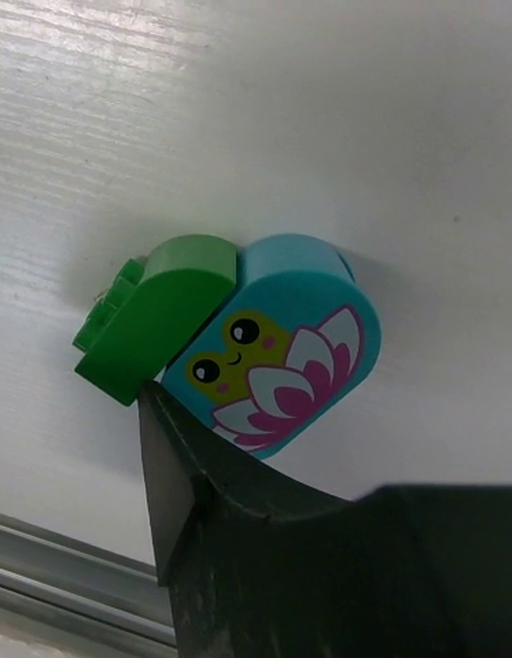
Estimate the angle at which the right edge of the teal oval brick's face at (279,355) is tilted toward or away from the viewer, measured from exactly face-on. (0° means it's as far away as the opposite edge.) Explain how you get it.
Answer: Normal (right, down, forward): x=0.03, y=0.43, z=-0.90
Result: 4 degrees away from the viewer
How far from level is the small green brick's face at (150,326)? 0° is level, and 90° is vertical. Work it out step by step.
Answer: Normal (right, down, forward): x=-0.08, y=0.38, z=-0.92
Up: x=0.04, y=0.42, z=-0.91
Result: 7 degrees
